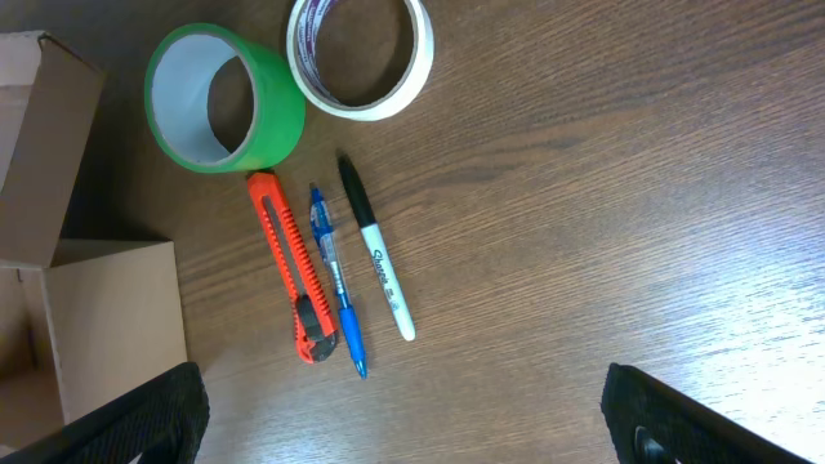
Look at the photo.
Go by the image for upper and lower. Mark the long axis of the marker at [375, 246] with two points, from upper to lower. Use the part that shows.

[340, 152] and [411, 340]

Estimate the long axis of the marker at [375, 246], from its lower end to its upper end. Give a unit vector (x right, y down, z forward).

x=-0.35, y=-0.93, z=-0.07

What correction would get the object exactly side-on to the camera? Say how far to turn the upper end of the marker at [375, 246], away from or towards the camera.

Turn it 4° away from the camera

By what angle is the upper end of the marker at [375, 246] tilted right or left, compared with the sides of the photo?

21° left

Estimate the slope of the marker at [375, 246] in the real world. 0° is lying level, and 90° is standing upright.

1°

